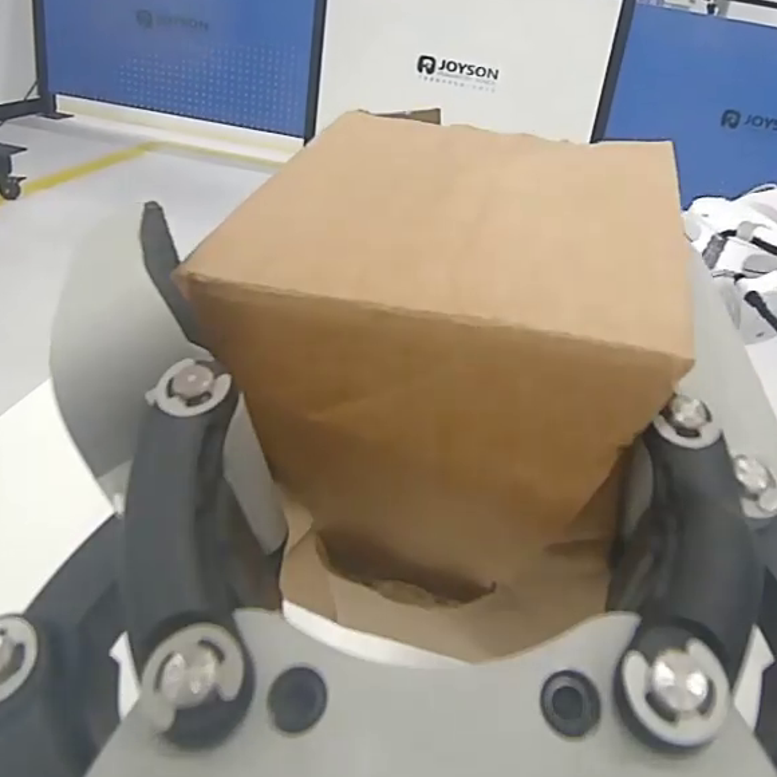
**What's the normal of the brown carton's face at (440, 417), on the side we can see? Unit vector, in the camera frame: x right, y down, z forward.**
(-0.28, 0.69, -0.67)

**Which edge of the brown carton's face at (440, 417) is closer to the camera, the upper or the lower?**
Upper

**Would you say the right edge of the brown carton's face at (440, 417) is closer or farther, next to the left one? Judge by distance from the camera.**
Closer

